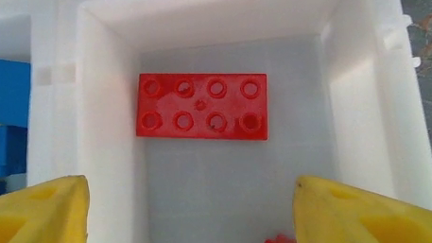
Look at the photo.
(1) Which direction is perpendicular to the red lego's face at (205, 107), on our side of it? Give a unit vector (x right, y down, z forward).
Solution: [-0.10, 0.03, -0.99]
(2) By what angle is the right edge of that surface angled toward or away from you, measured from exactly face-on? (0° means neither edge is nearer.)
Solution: Toward me by 7 degrees.
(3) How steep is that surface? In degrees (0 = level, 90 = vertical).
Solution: 5 degrees.
